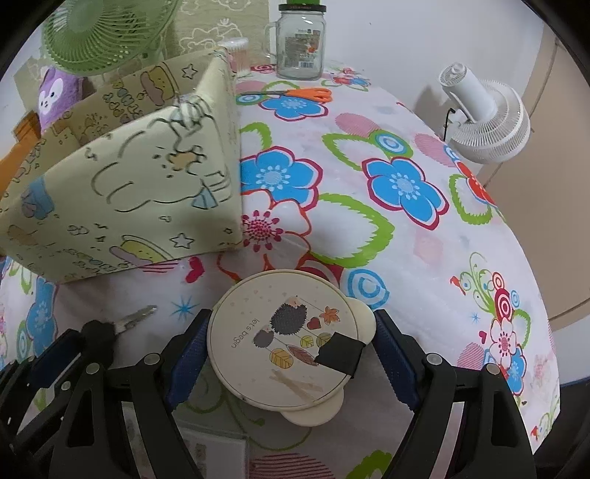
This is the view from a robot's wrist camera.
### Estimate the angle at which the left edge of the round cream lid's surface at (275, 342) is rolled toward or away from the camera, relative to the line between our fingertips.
0 degrees

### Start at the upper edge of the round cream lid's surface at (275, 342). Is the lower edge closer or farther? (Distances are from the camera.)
closer

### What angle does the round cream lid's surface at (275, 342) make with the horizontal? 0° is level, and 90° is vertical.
12 degrees

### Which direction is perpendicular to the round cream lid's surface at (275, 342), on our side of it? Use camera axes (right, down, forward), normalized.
(0.00, -0.69, -0.73)

